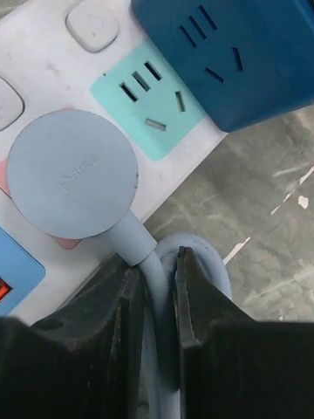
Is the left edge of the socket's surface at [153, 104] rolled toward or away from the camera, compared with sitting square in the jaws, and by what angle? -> 26° toward the camera
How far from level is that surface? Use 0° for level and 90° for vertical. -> 5°
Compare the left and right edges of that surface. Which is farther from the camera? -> the right edge
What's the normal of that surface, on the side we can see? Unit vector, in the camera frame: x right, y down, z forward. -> (0.39, 0.02, -0.92)
